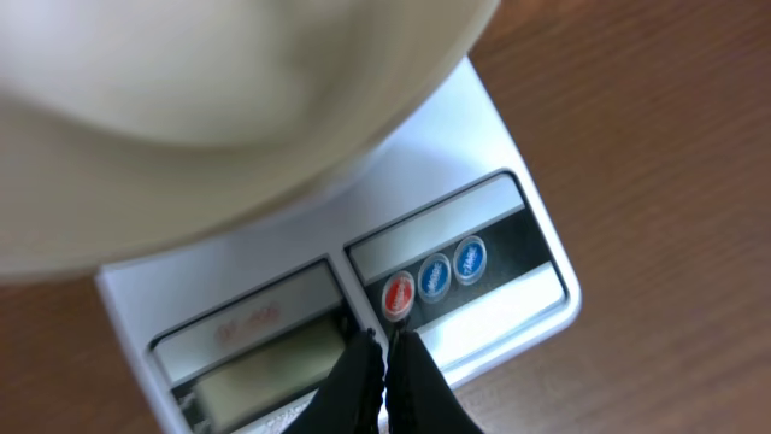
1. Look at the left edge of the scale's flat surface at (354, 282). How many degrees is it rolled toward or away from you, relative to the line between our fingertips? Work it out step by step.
Normal (right, down, forward): x=0.07, y=-0.04, z=-1.00
Line between the fingertips: x=1.00, y=0.01, z=-0.01
Result: 4° toward
